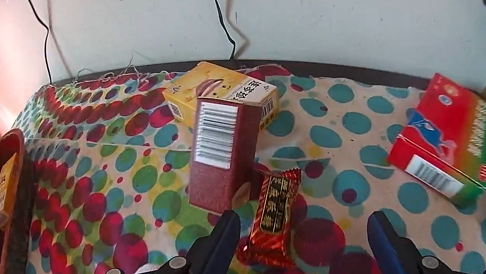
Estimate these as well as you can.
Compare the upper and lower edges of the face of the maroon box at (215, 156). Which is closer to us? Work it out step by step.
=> Normal (right, down, forward): [-0.37, 0.08, -0.93]
Result: The upper edge.
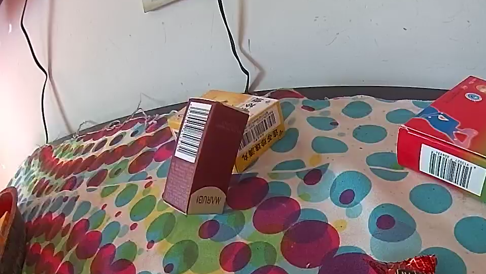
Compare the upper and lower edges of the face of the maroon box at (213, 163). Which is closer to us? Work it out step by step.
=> Normal (right, down, forward): [0.61, 0.19, -0.77]
Result: The upper edge.
